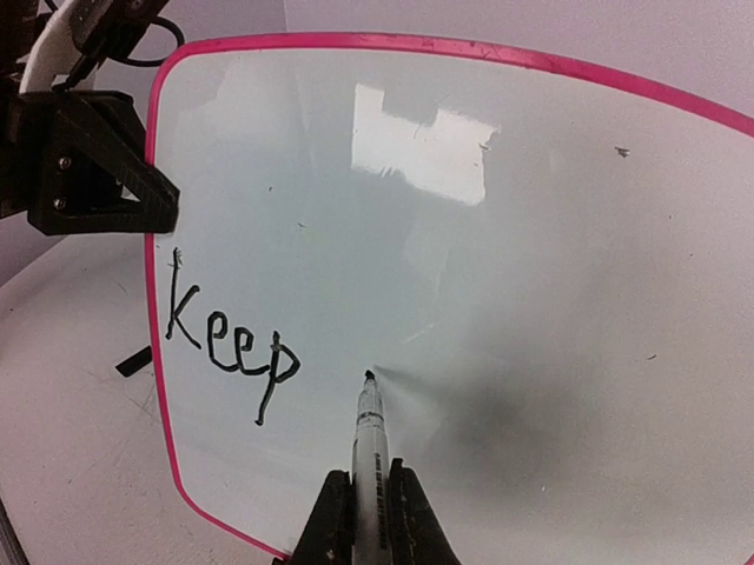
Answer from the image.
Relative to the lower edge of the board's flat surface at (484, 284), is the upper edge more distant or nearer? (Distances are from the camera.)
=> Nearer.
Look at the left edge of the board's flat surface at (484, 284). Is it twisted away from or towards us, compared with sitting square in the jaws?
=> Away.
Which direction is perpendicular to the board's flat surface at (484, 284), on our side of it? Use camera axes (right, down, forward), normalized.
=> x=-0.31, y=0.27, z=-0.91
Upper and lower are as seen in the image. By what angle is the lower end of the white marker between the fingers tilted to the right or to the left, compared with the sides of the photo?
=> Right by 1 degree.
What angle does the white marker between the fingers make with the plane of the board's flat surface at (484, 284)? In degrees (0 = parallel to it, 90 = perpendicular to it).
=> 70 degrees.
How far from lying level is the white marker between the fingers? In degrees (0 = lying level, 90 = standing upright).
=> 31 degrees.
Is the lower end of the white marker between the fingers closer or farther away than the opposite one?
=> Closer.
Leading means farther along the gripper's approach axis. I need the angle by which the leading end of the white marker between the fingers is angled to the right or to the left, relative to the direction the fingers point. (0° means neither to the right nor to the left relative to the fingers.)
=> 0 degrees.
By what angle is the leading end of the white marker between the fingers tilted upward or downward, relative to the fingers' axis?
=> Down by 12 degrees.
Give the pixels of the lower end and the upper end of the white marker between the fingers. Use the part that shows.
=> (371, 564) and (369, 371)
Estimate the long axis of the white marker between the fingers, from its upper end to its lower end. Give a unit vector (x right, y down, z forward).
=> x=0.02, y=0.24, z=-0.97
